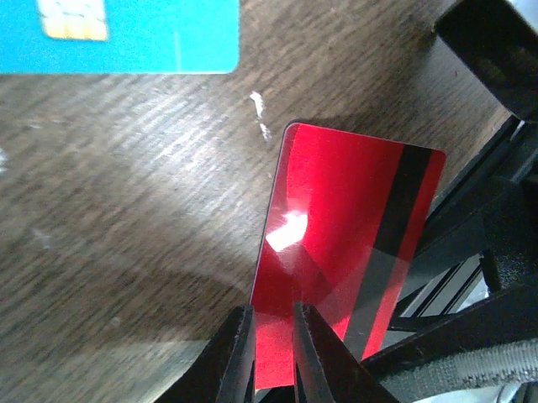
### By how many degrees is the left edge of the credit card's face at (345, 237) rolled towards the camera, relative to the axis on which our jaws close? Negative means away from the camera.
21

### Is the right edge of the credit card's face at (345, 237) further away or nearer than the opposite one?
Further away

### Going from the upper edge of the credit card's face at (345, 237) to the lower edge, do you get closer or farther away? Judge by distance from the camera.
Farther away

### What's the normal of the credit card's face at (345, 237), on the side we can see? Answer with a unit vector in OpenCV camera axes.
x=0.35, y=0.32, z=-0.88

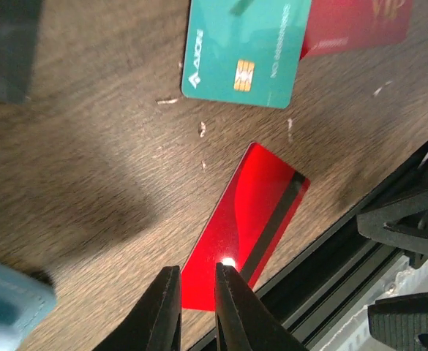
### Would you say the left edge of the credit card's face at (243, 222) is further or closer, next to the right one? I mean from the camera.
Closer

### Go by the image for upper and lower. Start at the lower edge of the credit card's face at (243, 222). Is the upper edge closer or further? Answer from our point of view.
Closer

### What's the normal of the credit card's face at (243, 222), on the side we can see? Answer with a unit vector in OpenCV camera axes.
x=0.54, y=0.30, z=-0.78

